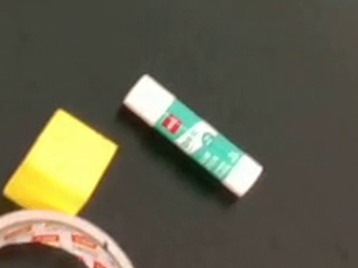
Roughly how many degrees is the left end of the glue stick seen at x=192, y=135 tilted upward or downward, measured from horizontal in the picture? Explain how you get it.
Ends: left x=134, y=87; right x=252, y=183
Result: 39° up
